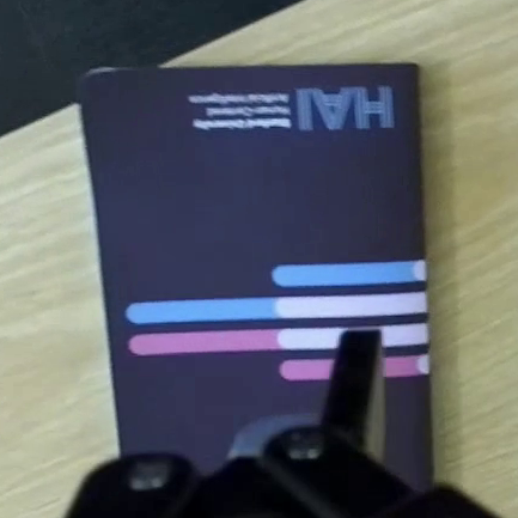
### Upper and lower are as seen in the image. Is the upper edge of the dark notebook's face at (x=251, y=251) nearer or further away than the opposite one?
Nearer

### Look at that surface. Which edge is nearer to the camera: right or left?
The right edge

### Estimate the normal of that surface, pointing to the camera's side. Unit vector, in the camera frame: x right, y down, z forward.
(-0.15, 0.22, -0.96)

